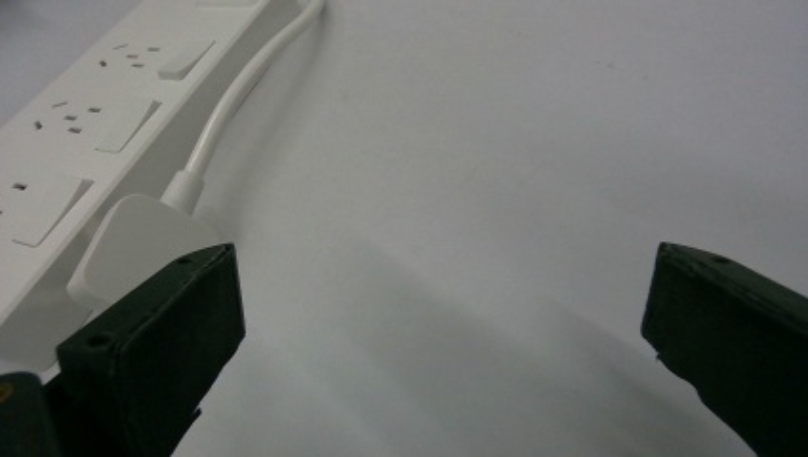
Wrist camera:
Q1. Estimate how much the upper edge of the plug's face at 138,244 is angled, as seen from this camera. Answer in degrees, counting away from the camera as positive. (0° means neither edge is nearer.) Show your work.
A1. Normal (right, down, forward): (0.81, -0.25, -0.53)
Result: 14

